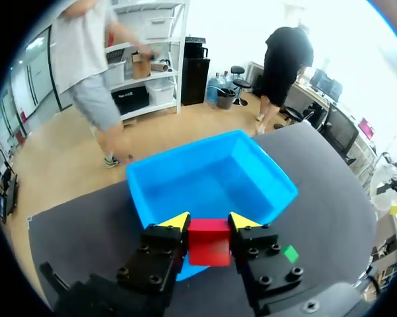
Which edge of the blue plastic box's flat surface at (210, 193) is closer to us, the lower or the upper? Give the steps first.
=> Normal (right, down, forward): x=0.10, y=-0.65, z=-0.76
Result: lower
